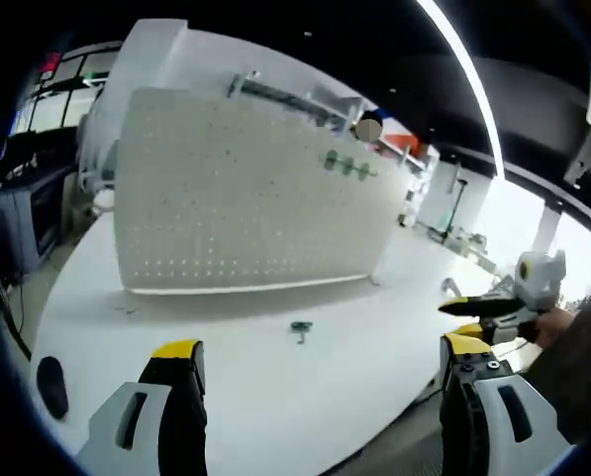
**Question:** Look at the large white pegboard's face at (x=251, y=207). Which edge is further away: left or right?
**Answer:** Right

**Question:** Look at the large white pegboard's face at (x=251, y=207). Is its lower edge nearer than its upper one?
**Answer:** No

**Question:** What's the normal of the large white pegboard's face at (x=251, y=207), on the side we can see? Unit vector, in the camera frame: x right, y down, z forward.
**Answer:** [0.45, 0.43, -0.78]

